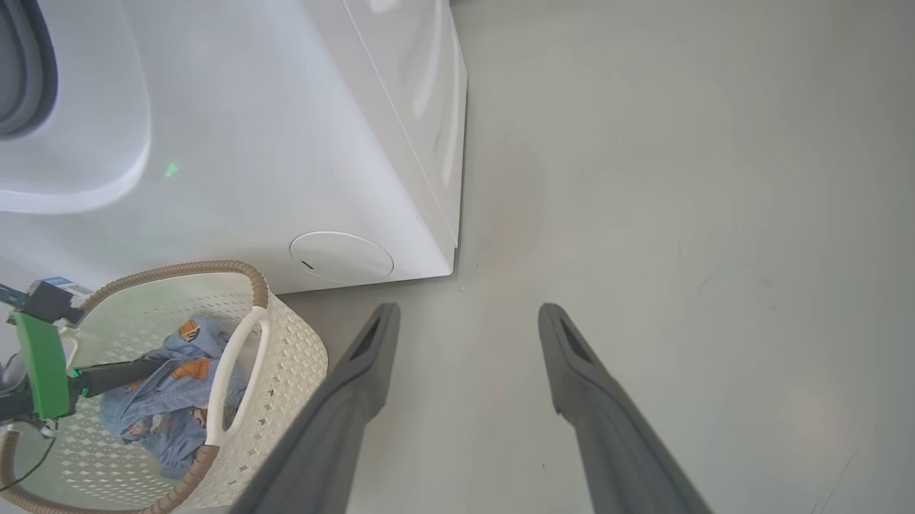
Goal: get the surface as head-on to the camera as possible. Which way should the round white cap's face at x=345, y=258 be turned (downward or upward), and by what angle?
turn it 61° upward
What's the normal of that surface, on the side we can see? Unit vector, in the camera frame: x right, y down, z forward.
[-0.03, 0.86, -0.50]
